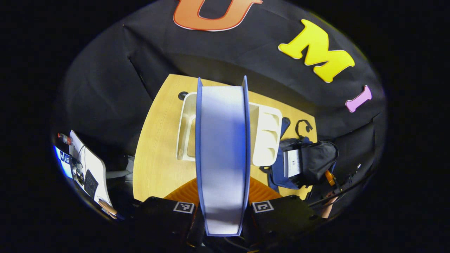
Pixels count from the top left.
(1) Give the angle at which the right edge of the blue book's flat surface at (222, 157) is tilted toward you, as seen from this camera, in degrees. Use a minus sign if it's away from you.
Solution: 0
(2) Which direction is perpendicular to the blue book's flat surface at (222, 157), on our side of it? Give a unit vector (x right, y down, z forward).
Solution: [0.02, -0.19, -0.98]
